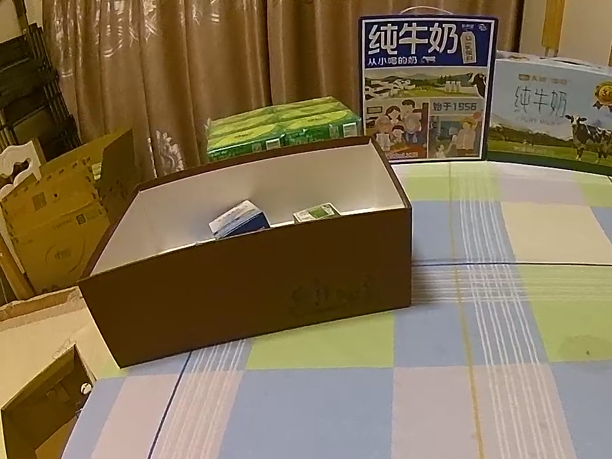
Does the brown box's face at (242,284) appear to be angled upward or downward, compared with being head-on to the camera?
Down.
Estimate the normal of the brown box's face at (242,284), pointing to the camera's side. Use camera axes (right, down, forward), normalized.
x=0.04, y=0.46, z=-0.89
